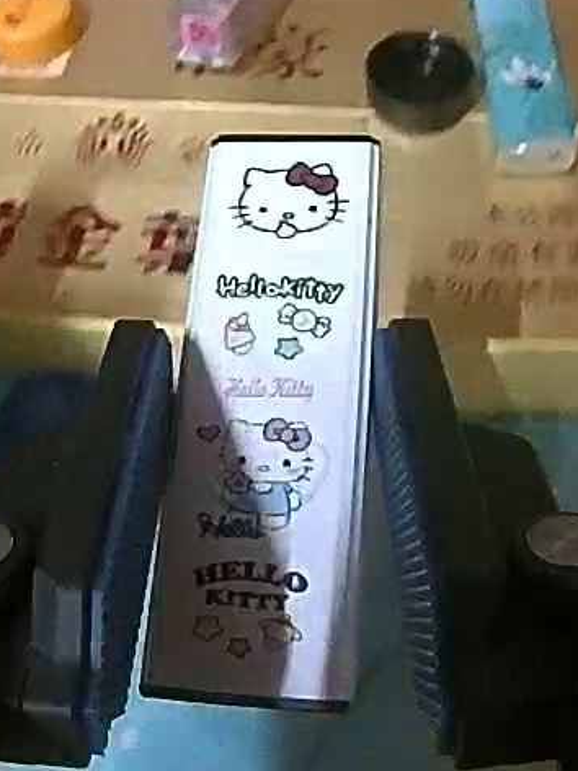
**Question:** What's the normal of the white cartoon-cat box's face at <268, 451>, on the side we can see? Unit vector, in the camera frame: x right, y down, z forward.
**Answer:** [-0.08, -0.34, -0.94]

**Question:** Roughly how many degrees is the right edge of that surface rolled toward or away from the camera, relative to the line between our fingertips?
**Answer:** 6° toward the camera

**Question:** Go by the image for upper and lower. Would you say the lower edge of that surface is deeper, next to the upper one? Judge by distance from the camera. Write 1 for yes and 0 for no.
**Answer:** 0

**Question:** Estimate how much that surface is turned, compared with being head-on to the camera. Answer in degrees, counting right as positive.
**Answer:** -6

